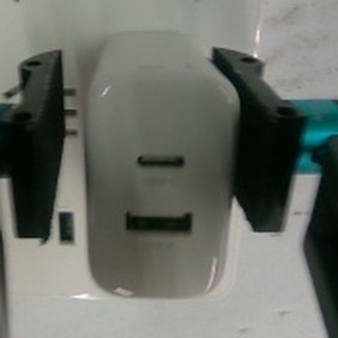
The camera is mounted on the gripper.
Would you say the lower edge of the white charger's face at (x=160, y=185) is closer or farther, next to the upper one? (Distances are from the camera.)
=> farther
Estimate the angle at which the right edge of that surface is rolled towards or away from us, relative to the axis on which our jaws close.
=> towards us by 3°
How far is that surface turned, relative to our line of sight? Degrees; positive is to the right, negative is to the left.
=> 5
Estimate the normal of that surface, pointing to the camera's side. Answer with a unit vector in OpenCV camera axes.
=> (0.10, 0.40, -0.91)
